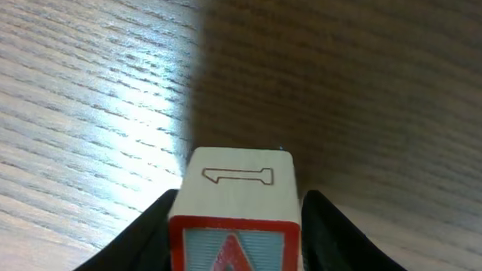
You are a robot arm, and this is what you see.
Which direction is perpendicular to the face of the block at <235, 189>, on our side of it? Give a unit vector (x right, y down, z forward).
[0.00, -0.87, -0.50]
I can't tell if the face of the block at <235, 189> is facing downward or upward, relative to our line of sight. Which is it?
Up
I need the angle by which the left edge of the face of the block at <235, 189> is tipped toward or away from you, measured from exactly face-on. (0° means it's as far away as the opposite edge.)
Away by 1 degree
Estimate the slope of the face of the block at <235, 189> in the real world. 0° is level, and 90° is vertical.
88 degrees
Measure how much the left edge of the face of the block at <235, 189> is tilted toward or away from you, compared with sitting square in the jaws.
0 degrees
